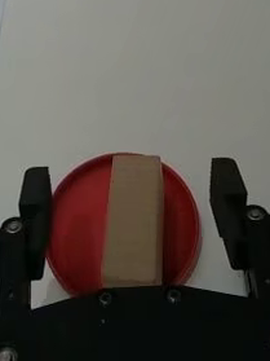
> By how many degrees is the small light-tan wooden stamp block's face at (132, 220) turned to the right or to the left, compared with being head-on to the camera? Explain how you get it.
Normal (right, down, forward): x=-0.07, y=-0.43, z=-0.90
Result: 4° left
